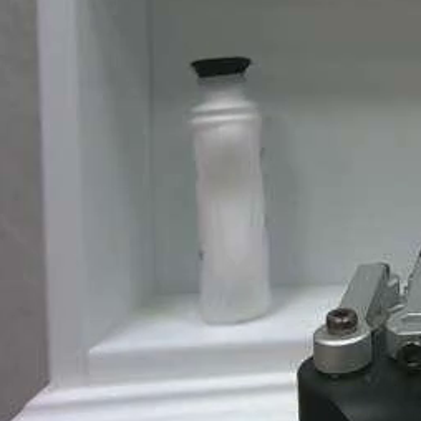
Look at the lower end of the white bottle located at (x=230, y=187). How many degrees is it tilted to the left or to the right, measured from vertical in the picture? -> Right by 3 degrees.
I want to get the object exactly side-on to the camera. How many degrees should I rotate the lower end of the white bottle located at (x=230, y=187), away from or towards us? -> Turn it towards us by 7 degrees.
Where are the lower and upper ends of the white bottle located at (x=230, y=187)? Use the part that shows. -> (x=238, y=321) and (x=223, y=57)
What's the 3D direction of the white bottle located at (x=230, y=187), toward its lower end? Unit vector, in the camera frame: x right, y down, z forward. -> (0.08, 0.98, 0.15)
